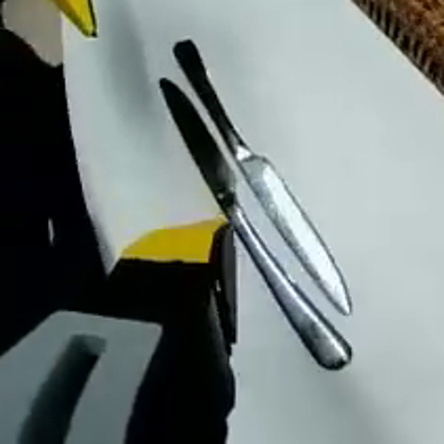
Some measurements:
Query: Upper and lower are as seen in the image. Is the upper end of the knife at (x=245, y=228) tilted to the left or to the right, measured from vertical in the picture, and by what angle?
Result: to the left by 31°
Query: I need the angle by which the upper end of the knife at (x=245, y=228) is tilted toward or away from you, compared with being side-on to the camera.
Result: away from me by 26°
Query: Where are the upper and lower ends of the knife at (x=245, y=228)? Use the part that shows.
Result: (x=169, y=76) and (x=341, y=368)
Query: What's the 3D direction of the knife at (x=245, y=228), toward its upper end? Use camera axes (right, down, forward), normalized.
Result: (-0.42, -0.81, 0.41)
